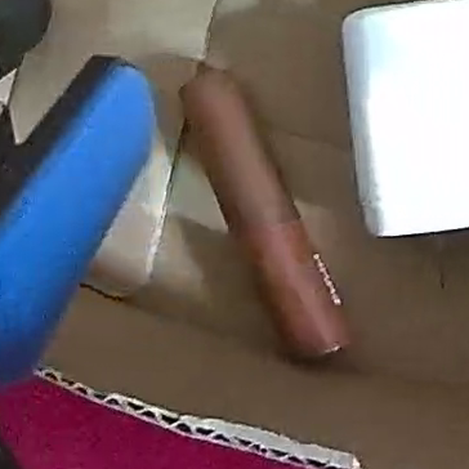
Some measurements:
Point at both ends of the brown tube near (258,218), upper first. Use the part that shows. (193,64) and (333,368)
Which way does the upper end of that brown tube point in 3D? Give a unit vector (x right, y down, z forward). [-0.38, -0.92, 0.10]
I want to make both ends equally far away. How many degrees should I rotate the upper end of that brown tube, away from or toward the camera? turn it 6° toward the camera
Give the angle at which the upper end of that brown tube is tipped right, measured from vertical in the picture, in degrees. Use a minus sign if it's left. -25
